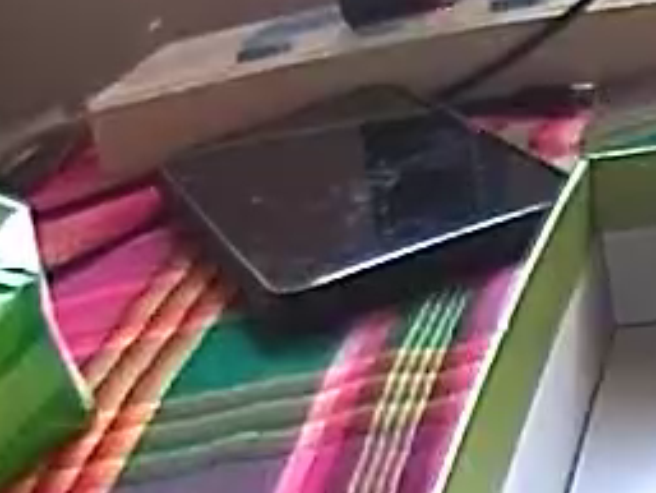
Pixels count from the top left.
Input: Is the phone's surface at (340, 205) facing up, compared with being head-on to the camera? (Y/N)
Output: Y
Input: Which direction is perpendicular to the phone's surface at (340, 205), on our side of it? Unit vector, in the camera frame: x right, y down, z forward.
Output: (-0.24, -0.92, -0.32)
